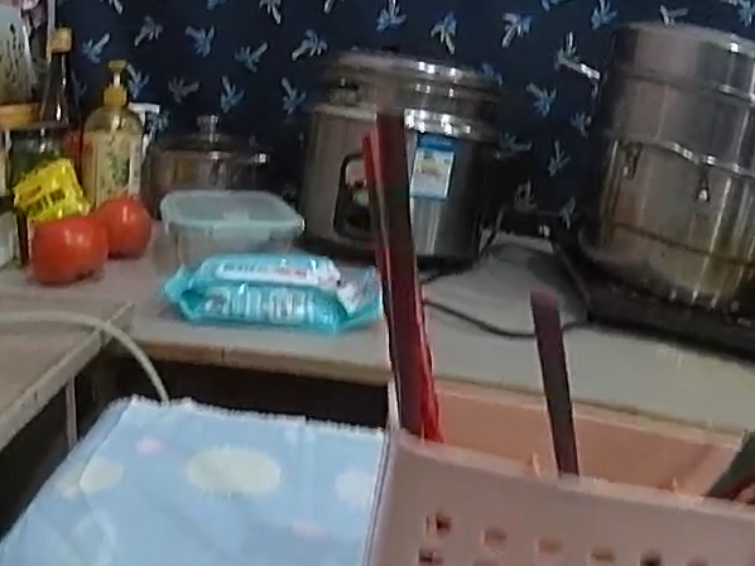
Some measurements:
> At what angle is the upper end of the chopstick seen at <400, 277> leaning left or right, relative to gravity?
16° left
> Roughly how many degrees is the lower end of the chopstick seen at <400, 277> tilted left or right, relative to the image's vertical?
7° right
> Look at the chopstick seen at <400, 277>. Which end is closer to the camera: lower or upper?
the upper end
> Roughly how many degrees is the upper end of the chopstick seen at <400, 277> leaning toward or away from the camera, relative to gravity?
1° toward the camera
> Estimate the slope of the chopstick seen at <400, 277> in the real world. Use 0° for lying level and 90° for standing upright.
74°
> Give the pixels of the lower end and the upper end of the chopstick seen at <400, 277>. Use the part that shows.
<419, 443> and <380, 113>
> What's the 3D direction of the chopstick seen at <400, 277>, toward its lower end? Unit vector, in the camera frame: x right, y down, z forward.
(0.12, 0.95, 0.28)
